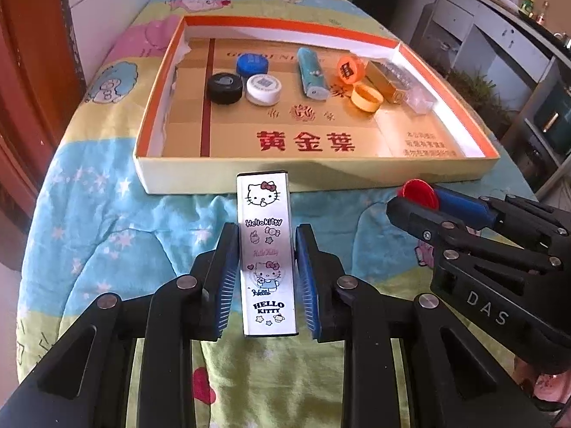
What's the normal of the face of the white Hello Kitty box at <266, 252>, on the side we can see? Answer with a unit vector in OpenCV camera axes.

[0.05, -0.26, -0.96]

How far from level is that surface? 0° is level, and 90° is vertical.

17 degrees.

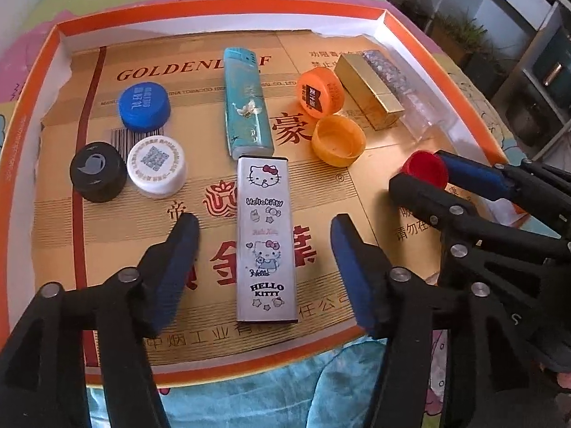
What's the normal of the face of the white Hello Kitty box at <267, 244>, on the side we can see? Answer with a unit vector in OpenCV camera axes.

[0.24, -0.33, -0.91]

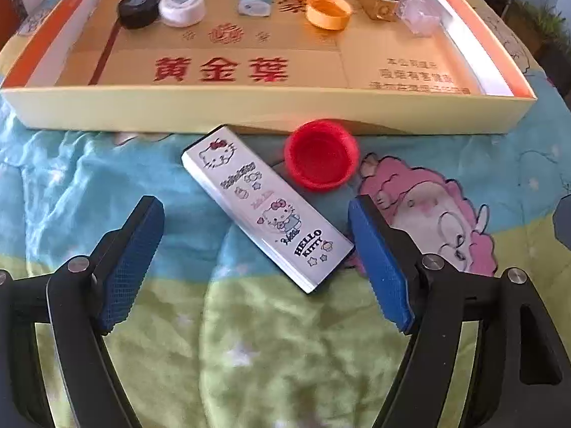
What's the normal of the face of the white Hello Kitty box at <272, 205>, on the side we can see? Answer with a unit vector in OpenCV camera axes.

[0.07, -0.31, -0.95]

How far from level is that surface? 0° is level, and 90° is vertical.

4 degrees.

